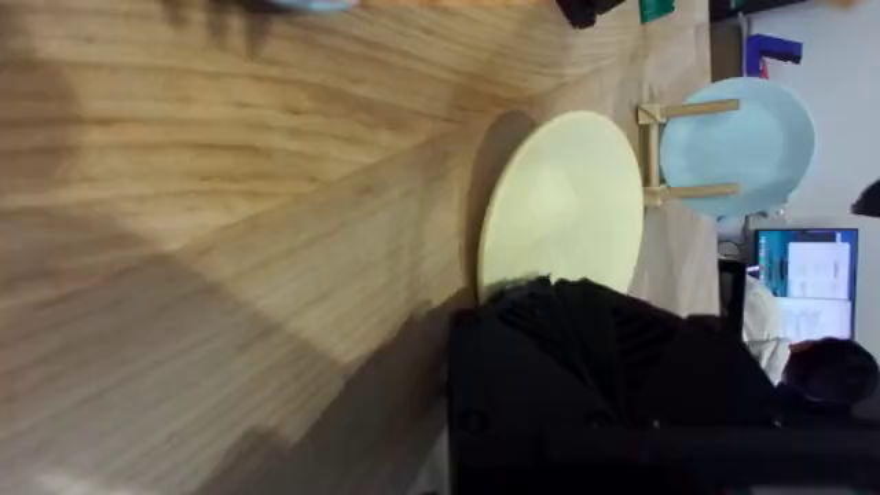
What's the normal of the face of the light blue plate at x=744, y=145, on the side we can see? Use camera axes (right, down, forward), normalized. x=-0.42, y=0.16, z=-0.89
